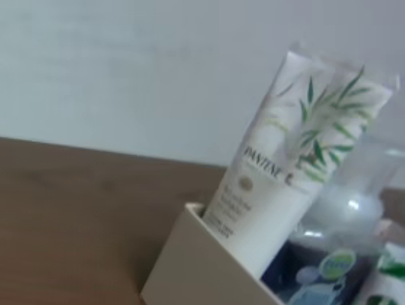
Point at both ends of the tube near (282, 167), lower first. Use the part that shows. (221, 259) and (353, 60)
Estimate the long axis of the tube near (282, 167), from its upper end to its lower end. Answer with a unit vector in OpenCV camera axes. [-0.43, 0.88, 0.23]
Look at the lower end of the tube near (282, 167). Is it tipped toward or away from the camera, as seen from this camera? Away from the camera.
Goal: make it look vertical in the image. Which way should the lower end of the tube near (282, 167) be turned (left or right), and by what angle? Turn it 34° right.
